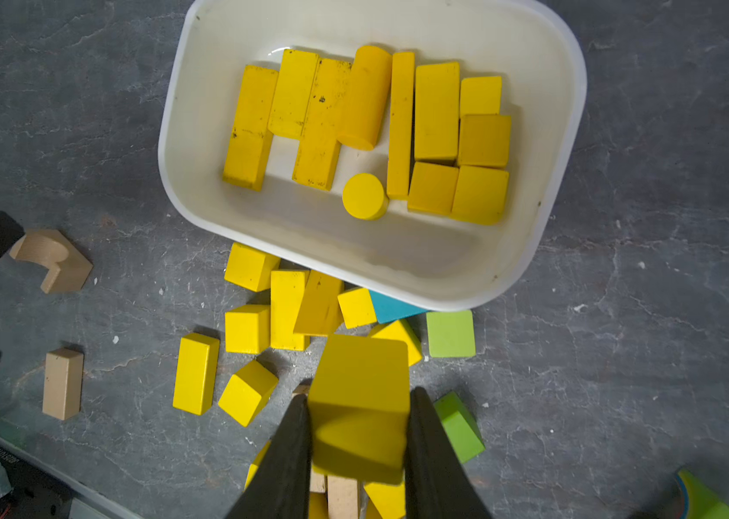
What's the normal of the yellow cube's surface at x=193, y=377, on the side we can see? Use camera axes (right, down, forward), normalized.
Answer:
[-0.14, 0.04, -0.99]
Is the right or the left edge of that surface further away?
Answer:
The left edge.
